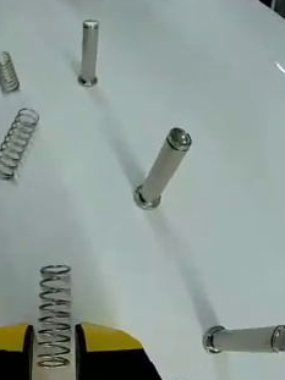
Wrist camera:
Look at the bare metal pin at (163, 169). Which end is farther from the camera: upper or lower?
Lower
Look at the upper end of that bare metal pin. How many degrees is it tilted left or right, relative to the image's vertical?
29° right
